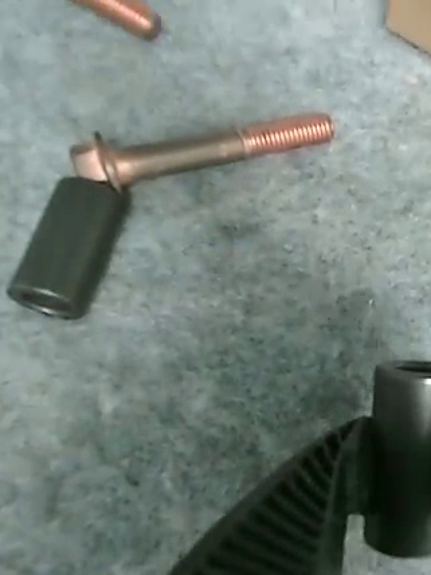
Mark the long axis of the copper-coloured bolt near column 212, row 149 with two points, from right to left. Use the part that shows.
column 333, row 126 and column 76, row 176

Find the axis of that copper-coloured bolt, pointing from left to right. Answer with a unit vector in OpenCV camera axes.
(0.94, -0.31, 0.14)

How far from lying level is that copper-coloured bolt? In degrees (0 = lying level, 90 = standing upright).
6°.

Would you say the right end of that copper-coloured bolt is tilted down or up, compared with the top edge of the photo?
Up.

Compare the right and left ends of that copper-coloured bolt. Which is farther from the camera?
The right end.

